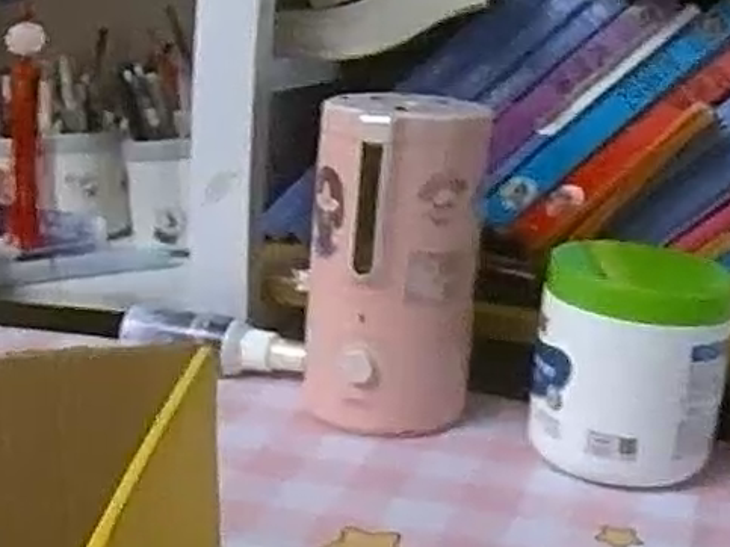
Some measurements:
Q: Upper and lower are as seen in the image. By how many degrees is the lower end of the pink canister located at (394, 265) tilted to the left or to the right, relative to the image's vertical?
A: left by 4°
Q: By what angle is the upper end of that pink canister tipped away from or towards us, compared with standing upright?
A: away by 1°
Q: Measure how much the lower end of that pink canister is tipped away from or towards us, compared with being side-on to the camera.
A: away by 15°
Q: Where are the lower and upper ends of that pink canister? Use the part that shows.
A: (383, 437) and (408, 94)
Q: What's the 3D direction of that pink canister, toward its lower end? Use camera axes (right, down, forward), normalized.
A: (-0.04, 0.97, 0.26)
